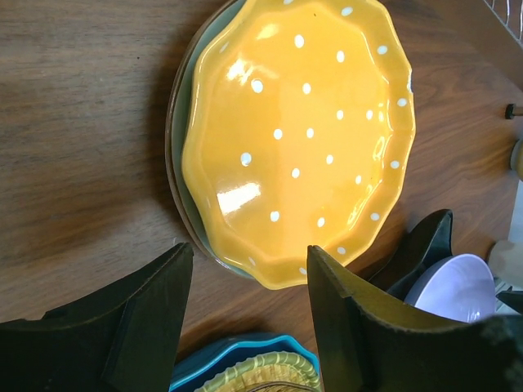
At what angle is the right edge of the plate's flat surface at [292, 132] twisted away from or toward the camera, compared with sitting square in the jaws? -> 35° away
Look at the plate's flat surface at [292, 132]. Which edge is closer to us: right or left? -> Left
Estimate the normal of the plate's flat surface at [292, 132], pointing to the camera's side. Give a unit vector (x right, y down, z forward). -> (0.57, 0.23, -0.79)
